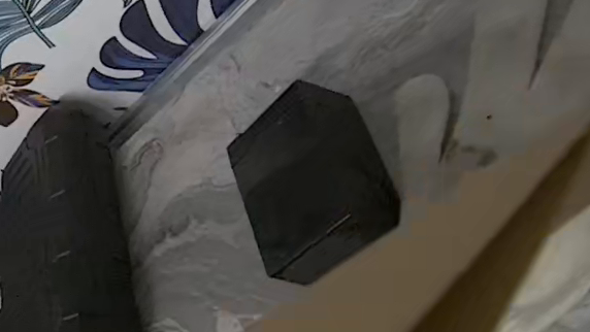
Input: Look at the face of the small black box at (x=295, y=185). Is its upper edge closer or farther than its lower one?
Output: farther
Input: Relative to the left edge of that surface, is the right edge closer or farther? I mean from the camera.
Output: closer
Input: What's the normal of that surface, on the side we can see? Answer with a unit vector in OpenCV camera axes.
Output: x=-0.71, y=-0.22, z=-0.67
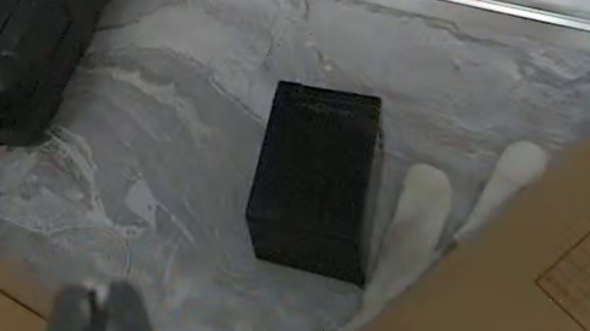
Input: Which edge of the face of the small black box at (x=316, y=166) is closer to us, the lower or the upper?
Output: the lower edge
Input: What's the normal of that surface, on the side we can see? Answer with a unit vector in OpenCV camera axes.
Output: x=-0.09, y=-0.56, z=-0.83
